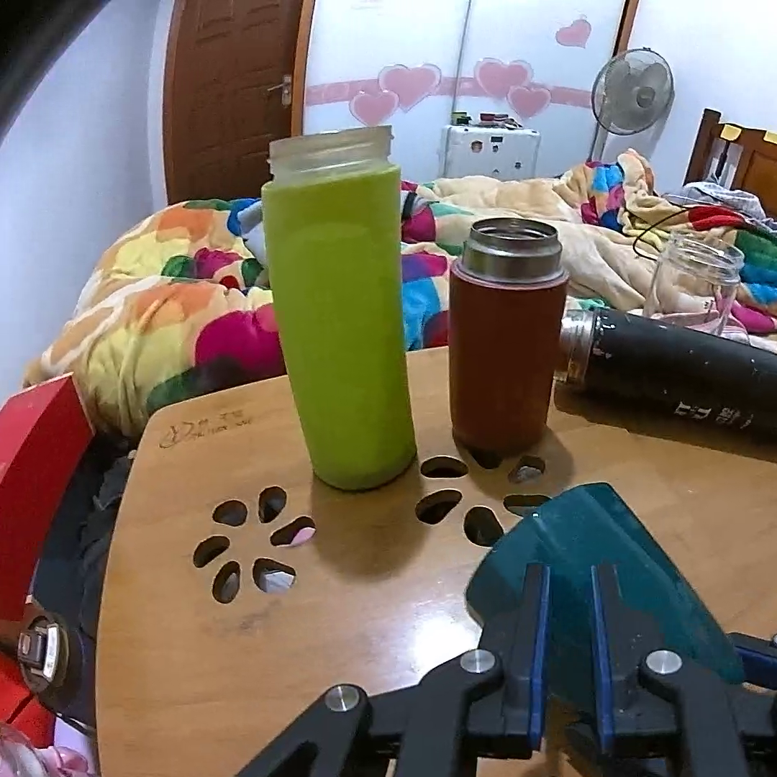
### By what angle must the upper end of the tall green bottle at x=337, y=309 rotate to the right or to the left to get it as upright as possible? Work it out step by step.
Ends: upper x=327, y=130; lower x=373, y=488
Axis, lower to upper (right, down, forward): x=-0.13, y=-0.82, z=-0.56
Up: x=-0.11, y=-0.81, z=-0.57
Result: Turn it 1° to the right

